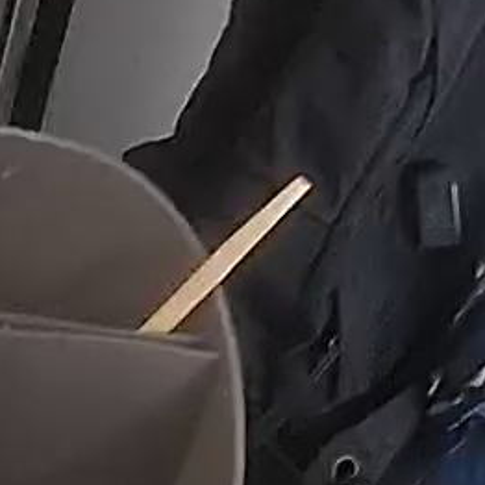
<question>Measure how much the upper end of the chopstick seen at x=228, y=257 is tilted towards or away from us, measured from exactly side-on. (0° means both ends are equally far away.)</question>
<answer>Towards us by 4°</answer>
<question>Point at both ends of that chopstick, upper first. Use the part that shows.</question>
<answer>x=308, y=176 and x=147, y=338</answer>
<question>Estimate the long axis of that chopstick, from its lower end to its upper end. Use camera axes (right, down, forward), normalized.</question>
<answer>(0.70, -0.71, -0.06)</answer>
